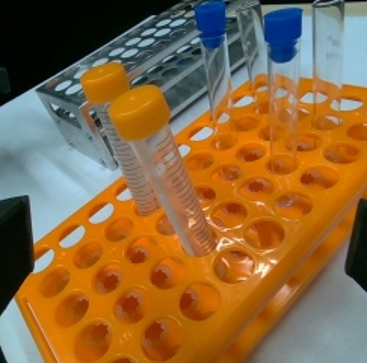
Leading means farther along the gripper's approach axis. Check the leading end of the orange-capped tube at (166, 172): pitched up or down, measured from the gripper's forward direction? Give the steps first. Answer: Ends: lower (203, 255); upper (129, 90)
Axis, upper to lower (right, down, forward): (0.30, 0.71, 0.63)
Fingers: (-0.09, -0.31, 0.95)
Result: Down.
